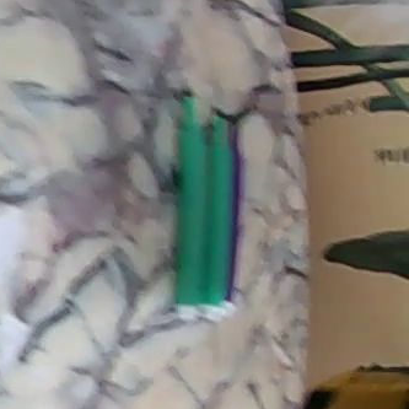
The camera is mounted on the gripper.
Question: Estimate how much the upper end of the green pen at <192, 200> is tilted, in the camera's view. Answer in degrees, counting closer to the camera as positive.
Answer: -12

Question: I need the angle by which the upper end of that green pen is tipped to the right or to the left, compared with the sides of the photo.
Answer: Right by 1 degree.

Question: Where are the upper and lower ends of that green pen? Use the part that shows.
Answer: <190, 96> and <186, 305>

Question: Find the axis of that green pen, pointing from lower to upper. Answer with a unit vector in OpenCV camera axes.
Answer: x=0.04, y=-0.98, z=0.20

